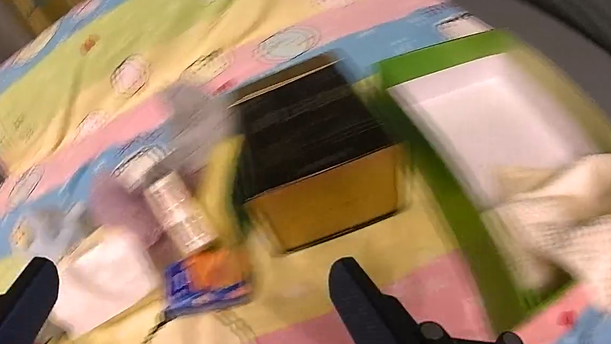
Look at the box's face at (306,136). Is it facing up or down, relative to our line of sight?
Up.
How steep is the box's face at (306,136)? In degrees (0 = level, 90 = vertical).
2°.
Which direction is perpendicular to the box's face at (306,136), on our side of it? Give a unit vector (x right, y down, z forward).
[-0.23, -0.61, -0.76]
